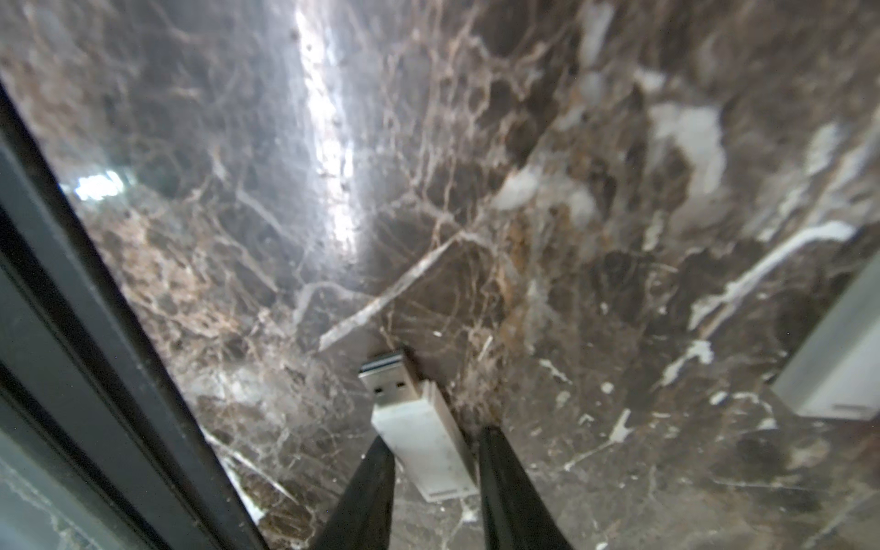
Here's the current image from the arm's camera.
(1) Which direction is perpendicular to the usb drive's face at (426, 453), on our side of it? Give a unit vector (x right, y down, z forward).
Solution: [-0.03, 0.46, -0.89]
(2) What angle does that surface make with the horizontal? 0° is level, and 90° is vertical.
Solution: 3 deg
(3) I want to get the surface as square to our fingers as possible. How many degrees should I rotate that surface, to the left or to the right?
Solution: Turn it right by 1 deg
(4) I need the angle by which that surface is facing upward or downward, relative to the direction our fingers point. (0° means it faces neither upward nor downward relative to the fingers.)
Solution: 0 deg
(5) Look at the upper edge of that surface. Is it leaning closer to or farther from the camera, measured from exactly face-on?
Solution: Closer
